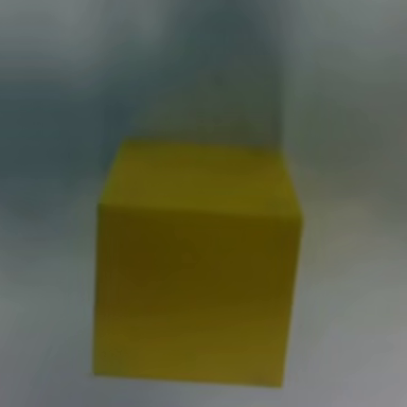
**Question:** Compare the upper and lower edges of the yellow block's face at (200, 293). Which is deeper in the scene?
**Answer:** Lower

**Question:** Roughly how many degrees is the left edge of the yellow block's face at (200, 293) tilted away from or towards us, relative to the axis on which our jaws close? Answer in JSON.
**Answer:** {"direction": "away", "degrees": 1}

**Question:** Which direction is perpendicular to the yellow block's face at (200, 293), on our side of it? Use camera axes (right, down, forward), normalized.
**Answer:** (0.00, 0.33, -0.94)

